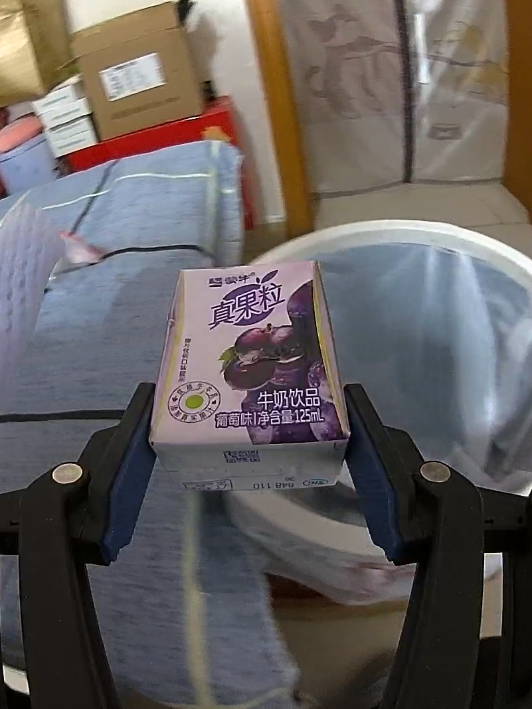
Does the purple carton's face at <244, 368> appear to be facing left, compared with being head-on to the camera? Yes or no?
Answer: Yes.
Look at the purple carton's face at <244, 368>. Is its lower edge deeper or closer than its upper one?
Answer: Closer.
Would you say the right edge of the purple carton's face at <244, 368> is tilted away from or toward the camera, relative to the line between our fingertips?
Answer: Toward.
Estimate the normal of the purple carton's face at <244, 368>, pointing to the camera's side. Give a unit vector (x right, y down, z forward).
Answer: x=-0.12, y=-0.64, z=-0.76
